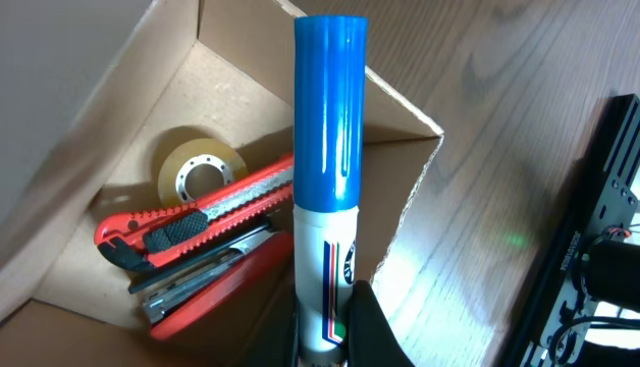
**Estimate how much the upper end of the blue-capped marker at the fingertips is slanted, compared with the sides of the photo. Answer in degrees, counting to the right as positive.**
1

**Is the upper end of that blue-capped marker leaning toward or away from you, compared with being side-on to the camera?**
toward

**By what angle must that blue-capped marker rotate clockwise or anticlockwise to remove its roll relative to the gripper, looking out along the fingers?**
0°

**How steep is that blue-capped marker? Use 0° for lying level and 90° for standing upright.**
7°

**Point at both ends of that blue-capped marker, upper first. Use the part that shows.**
[330, 16] and [323, 365]

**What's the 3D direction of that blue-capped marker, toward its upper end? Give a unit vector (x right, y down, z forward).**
(0.01, -0.98, -0.21)

